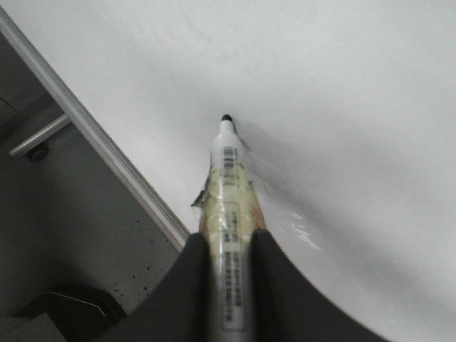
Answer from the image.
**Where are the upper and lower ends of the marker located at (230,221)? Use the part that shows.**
(230,115) and (230,341)

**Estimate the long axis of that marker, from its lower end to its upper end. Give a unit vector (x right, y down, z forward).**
(0.00, -0.64, 0.77)

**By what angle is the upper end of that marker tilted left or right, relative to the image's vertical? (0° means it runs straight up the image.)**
0°.

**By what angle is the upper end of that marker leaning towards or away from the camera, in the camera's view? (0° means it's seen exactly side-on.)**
Away from the camera by 47°.

